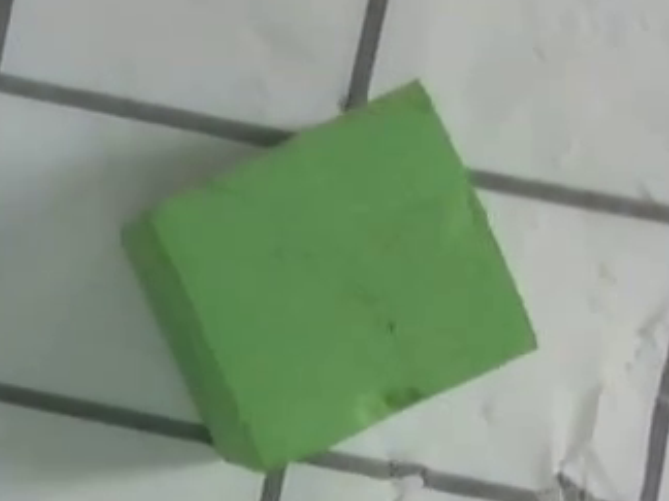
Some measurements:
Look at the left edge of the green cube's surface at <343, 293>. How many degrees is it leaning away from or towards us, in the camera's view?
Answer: 12° towards.
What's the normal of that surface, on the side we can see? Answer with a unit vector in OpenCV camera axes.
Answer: [0.21, -0.08, -0.97]
